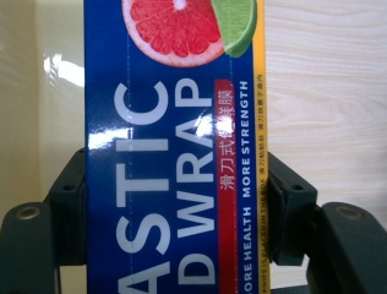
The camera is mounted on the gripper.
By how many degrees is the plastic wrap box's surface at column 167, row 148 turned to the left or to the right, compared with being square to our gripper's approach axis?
Right by 2 degrees

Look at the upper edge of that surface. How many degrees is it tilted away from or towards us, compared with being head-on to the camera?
Away by 1 degree

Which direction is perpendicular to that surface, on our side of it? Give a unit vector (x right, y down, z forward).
x=0.22, y=-0.02, z=-0.98

